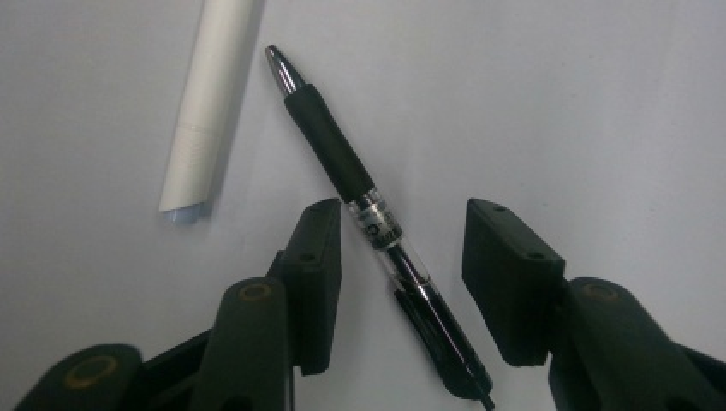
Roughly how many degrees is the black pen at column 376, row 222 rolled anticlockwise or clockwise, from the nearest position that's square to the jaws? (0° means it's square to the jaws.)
31° anticlockwise

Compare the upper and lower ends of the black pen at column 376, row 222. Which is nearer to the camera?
The upper end

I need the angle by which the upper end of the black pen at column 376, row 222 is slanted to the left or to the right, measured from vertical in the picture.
31° to the left

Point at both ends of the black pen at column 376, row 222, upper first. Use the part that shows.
column 270, row 46 and column 488, row 410

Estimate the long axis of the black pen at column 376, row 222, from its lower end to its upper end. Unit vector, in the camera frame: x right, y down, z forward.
x=-0.51, y=-0.84, z=-0.17

